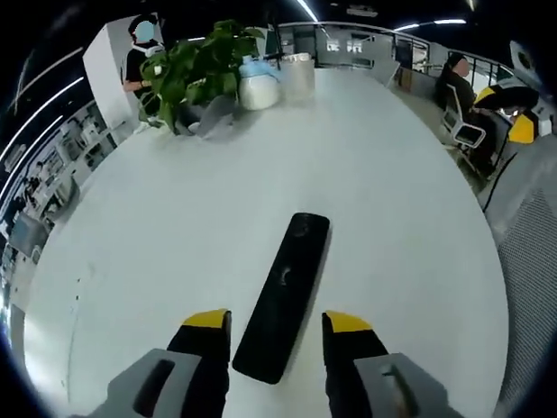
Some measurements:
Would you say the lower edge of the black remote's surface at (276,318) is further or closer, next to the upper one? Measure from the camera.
Closer.
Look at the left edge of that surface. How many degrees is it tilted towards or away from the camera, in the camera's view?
8 degrees away.
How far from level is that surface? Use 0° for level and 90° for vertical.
1 degree.
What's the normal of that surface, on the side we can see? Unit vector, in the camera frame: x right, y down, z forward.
[-0.12, -0.67, -0.73]
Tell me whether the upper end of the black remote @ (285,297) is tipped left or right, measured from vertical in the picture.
Right.
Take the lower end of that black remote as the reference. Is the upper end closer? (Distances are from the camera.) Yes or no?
No.
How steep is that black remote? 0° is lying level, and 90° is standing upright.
0 degrees.
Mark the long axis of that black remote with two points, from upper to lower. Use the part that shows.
(311,213) and (254,378)
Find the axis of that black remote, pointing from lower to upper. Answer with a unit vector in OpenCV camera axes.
[0.32, -0.73, 0.60]
